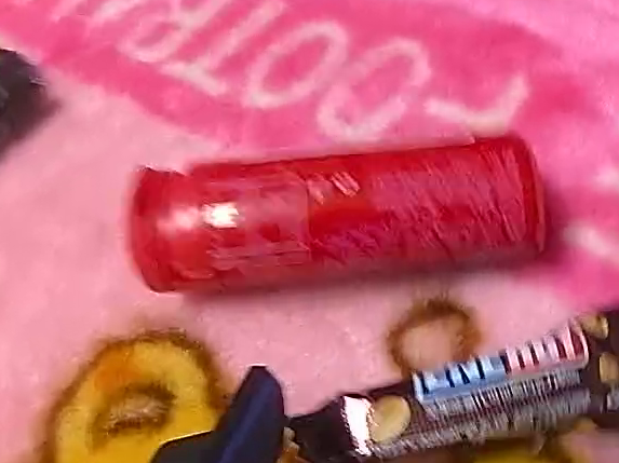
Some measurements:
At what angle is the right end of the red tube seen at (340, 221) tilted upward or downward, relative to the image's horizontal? Upward by 6 deg
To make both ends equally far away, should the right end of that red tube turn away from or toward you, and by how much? Turn it away from me by 4 deg
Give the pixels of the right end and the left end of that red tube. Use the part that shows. (553, 200) and (128, 242)
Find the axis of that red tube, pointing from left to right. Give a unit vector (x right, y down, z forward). (0.99, -0.10, -0.10)
